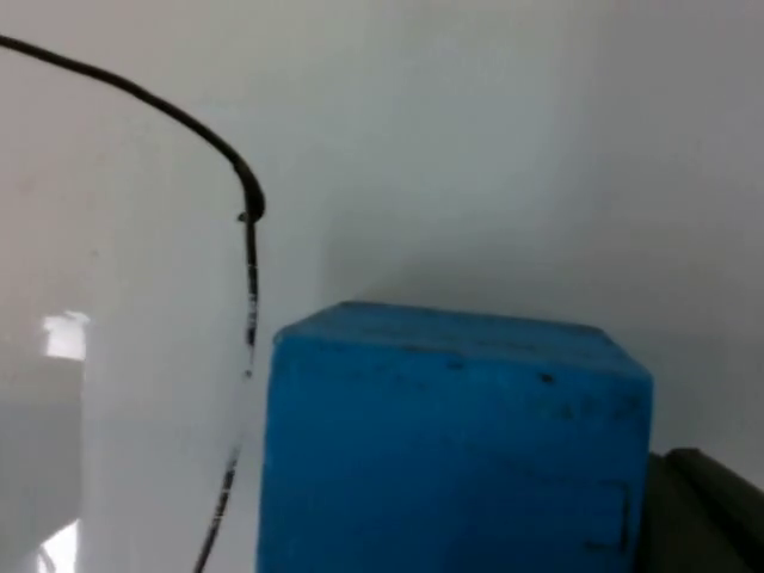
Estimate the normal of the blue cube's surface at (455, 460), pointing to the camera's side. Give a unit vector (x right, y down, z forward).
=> x=-0.15, y=0.04, z=-0.99
